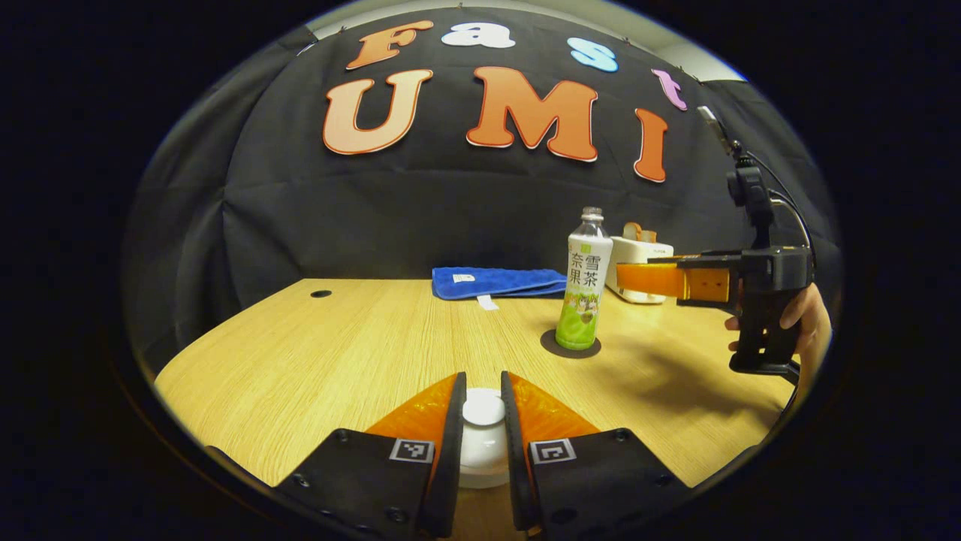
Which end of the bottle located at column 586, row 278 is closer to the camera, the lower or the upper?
Upper.

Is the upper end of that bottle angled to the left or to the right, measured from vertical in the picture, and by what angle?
Right by 6°.

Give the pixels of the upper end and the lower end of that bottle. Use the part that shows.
column 590, row 206 and column 575, row 350

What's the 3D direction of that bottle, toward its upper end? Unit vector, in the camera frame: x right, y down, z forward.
[0.00, -0.98, -0.19]

